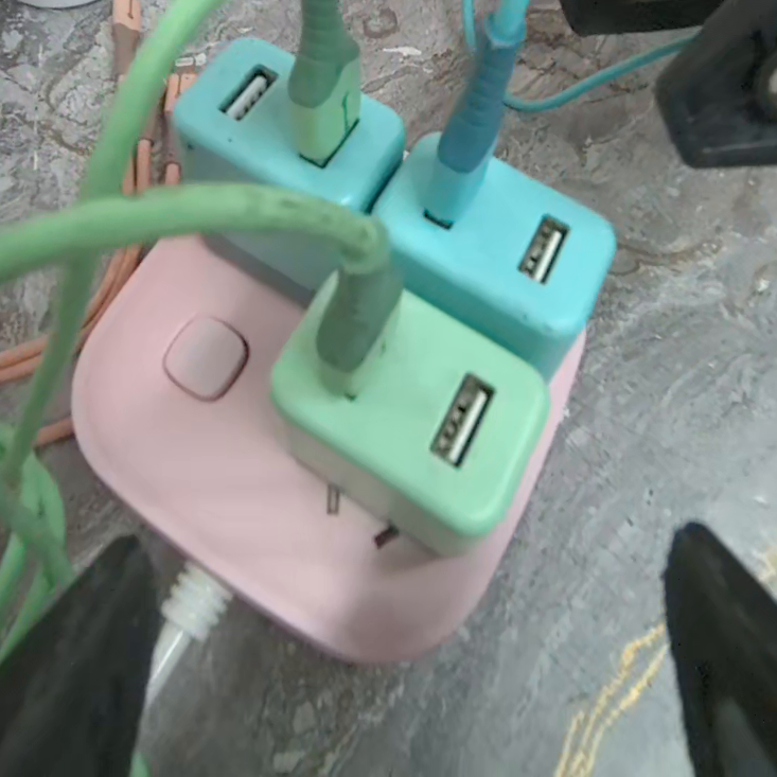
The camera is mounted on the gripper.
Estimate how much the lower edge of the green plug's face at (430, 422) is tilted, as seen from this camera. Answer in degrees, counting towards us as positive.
11
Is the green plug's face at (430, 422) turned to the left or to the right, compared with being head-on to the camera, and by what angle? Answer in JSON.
{"direction": "right", "degrees": 5}
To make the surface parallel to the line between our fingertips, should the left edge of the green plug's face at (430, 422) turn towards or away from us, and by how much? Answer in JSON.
{"turn": "away", "degrees": 3}
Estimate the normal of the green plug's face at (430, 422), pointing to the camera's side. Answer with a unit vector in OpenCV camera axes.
[0.03, -0.24, -0.97]
